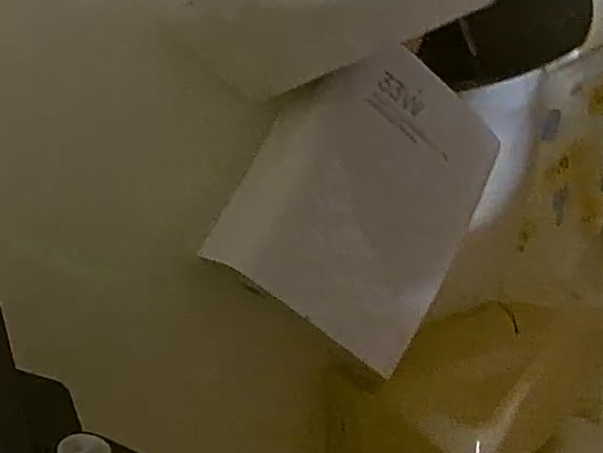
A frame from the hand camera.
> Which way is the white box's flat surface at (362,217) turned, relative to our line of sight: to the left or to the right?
right
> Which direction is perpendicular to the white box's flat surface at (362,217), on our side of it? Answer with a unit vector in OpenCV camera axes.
[0.36, 0.04, -0.93]
